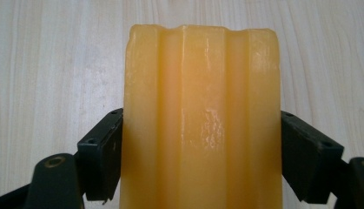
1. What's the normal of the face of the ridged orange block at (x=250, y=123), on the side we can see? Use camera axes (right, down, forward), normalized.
(0.01, -0.11, -0.99)
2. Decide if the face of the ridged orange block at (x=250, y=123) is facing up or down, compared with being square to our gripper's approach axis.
up
